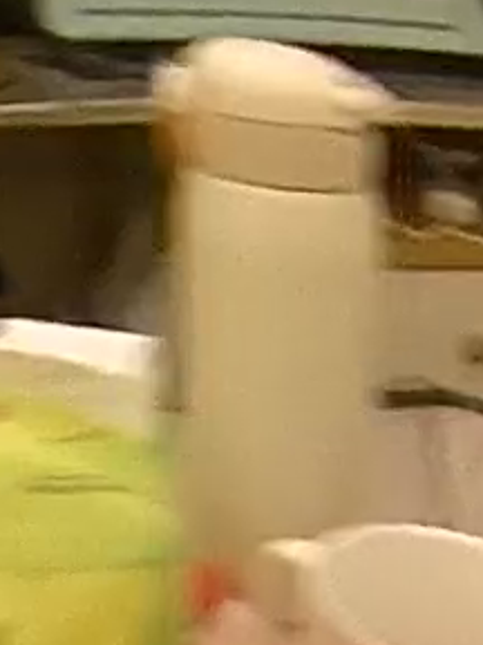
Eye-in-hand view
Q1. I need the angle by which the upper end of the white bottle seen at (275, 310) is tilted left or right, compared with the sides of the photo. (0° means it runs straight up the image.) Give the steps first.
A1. Ends: upper (274, 43); lower (258, 579)
Result: 2° right

